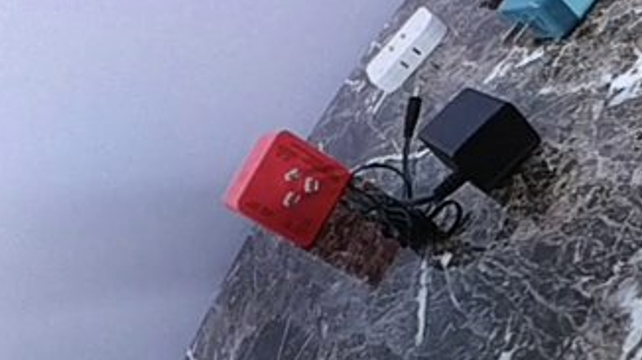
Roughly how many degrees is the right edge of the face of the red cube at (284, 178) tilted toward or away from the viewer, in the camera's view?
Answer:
Away by 13°.
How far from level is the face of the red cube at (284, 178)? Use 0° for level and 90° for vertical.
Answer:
88°.
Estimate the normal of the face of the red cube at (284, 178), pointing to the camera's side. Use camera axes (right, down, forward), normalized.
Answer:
[0.27, 0.05, -0.96]
